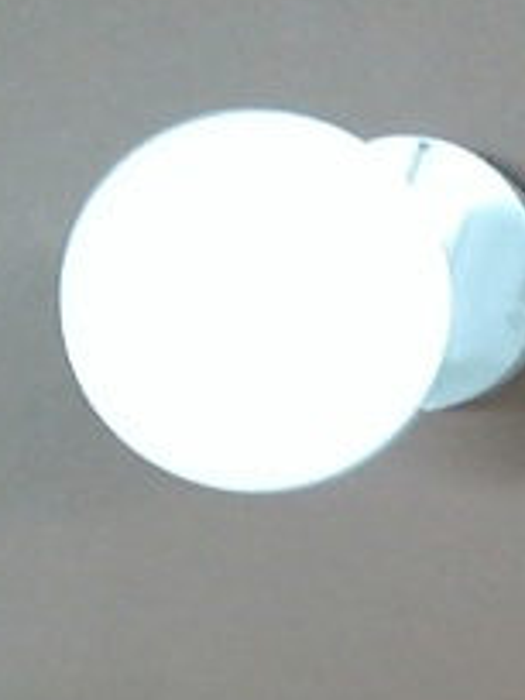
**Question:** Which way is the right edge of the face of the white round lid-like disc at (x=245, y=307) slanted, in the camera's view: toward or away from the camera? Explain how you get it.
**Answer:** Normal (right, down, forward): (-0.21, -0.14, -0.97)
Result: toward the camera

